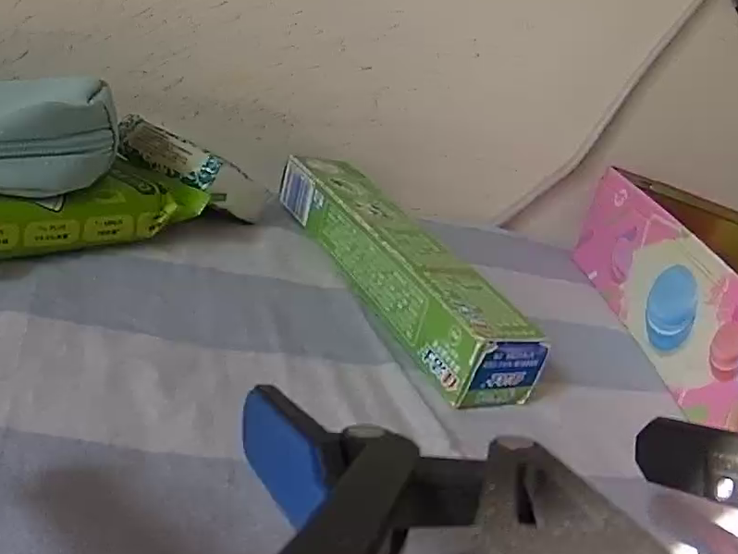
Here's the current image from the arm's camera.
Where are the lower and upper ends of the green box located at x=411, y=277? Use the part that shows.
x=522, y=404 and x=291, y=155
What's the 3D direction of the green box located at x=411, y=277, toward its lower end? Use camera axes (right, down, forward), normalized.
x=0.45, y=0.51, z=-0.74
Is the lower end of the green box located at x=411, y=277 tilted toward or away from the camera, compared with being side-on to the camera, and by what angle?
Toward the camera by 48°
